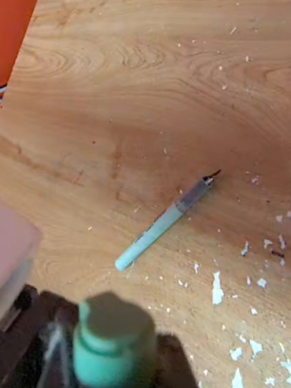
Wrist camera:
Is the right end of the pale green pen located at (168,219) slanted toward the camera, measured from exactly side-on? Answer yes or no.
yes
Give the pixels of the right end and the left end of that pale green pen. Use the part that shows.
(219,171) and (116,268)
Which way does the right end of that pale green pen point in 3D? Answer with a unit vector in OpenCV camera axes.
x=0.64, y=-0.58, z=-0.49
